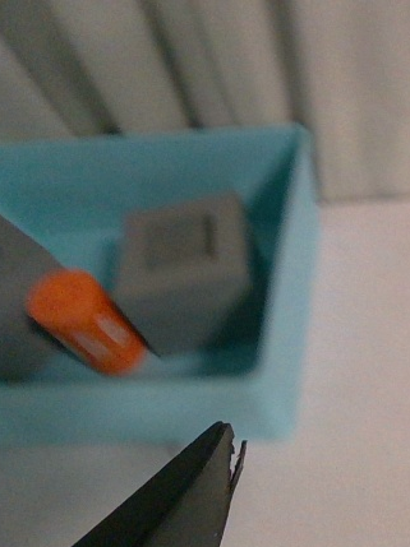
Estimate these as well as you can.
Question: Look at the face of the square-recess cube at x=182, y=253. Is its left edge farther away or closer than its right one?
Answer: farther away

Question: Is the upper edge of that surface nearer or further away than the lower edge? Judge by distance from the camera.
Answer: further away

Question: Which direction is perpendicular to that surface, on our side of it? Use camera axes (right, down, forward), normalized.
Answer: [-0.29, -0.68, -0.68]

